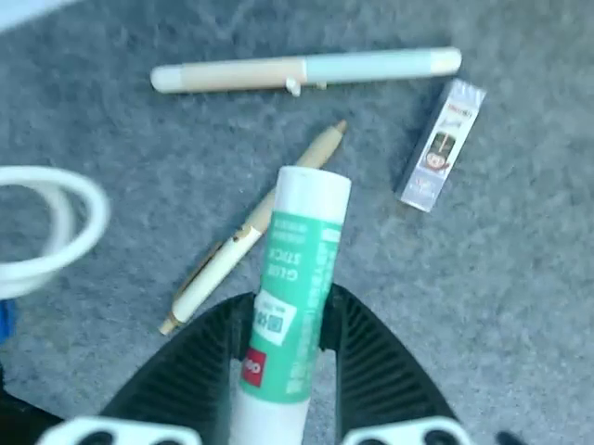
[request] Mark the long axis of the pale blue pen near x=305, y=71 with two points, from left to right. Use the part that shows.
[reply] x=151, y=81 and x=460, y=59
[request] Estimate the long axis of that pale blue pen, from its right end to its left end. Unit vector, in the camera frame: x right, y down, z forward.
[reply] x=-1.00, y=0.06, z=0.04
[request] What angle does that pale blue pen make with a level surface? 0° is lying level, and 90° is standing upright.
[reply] 1 degree
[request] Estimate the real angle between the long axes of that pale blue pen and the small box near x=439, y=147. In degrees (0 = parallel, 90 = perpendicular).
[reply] 64 degrees
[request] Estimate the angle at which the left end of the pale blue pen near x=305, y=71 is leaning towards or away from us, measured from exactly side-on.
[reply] 0 degrees
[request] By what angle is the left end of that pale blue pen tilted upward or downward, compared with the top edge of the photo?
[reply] 4 degrees down
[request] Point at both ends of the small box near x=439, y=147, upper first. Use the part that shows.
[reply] x=469, y=83 and x=412, y=205
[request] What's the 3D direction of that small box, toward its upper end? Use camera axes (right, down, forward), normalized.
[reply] x=0.38, y=-0.91, z=-0.17
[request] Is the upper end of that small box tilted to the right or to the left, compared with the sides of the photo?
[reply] right
